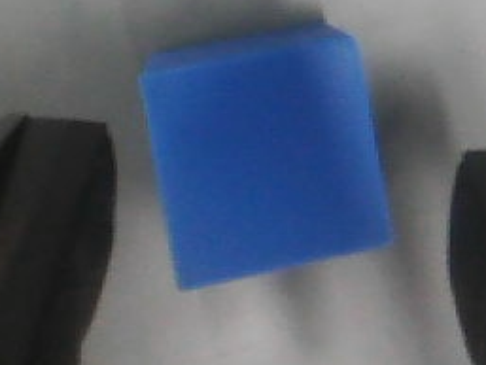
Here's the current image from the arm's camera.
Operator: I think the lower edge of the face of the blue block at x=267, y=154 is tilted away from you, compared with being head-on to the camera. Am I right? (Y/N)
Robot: Y
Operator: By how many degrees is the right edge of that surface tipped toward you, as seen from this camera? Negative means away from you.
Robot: -6
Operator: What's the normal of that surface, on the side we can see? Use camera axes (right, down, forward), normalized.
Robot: x=0.08, y=0.21, z=-0.97
